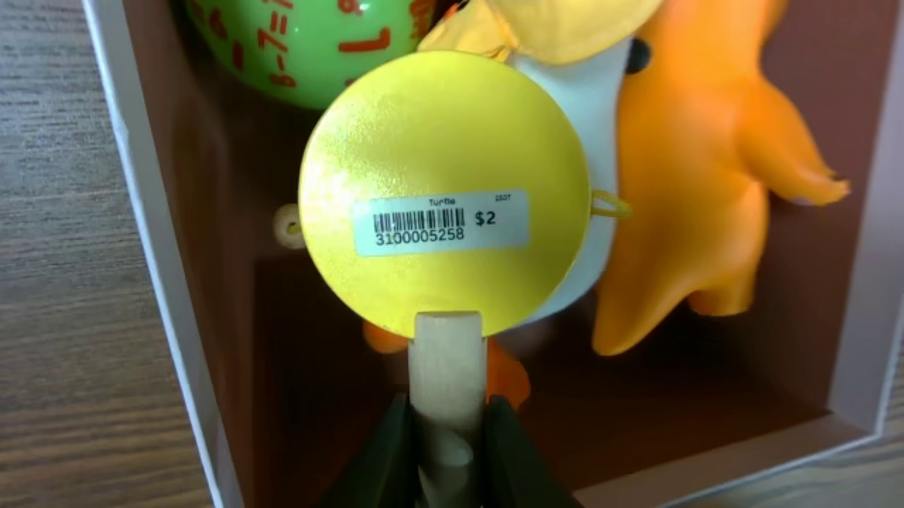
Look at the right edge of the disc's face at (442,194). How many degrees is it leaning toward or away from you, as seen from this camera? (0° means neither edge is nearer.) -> Away by 2 deg
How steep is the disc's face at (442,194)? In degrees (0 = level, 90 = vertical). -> 13 deg
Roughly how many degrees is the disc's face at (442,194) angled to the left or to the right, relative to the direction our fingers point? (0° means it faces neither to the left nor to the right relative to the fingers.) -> Right by 4 deg
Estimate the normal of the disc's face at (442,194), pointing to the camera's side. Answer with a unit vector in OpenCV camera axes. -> x=0.06, y=0.17, z=-0.98
